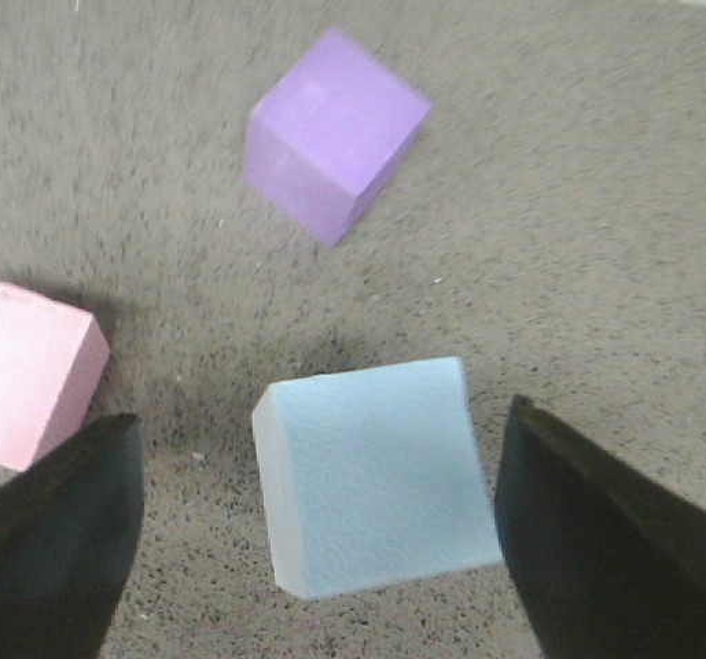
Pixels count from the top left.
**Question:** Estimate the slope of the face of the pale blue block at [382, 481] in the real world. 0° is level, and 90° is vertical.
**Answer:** 1 degree

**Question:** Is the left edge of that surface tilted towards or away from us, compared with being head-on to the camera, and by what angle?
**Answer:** 15 degrees towards us

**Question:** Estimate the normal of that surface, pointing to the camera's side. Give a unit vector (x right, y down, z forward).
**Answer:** [0.22, -0.24, -0.95]

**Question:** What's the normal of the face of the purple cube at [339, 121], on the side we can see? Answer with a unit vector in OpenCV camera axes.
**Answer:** [0.23, -0.25, -0.94]

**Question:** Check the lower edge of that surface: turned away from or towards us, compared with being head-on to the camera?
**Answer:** towards us

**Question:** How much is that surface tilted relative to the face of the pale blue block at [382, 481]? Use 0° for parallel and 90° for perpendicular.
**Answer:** 1 degree

